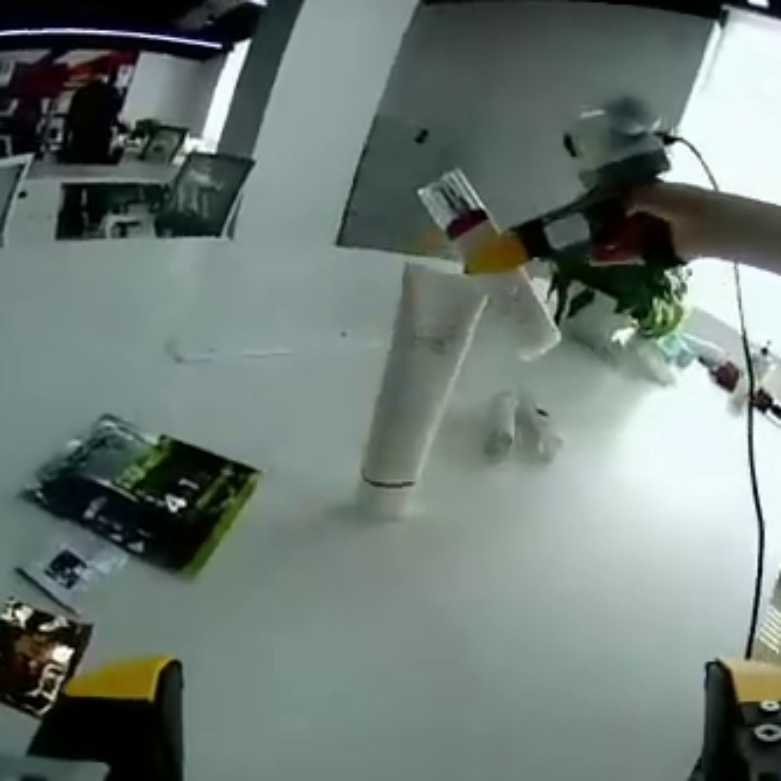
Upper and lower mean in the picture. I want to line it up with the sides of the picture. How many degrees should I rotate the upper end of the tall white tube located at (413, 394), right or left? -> Turn it 17° left
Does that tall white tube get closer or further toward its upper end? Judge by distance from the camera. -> Closer
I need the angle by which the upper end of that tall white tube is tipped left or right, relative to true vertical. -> 1° left
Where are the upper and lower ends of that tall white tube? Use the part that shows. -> (450, 273) and (378, 516)
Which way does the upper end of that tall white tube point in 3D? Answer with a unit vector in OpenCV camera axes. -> [0.24, -0.88, -0.40]
